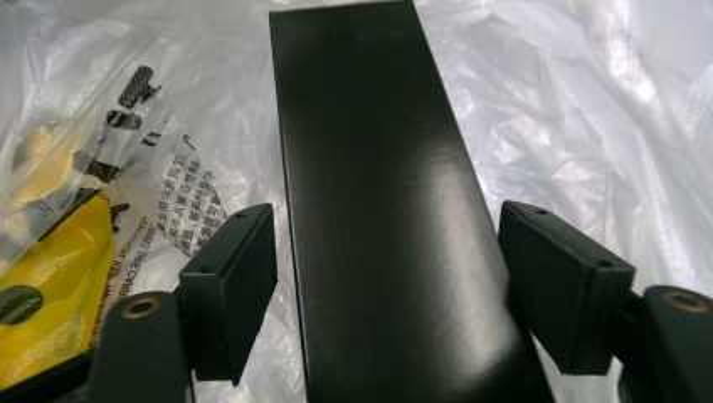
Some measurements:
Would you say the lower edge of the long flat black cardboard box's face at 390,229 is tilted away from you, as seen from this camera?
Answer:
no
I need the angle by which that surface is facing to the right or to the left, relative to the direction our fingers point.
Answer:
to the right by 1°
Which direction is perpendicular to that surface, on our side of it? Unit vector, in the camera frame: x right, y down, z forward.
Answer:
[0.02, -0.43, -0.90]
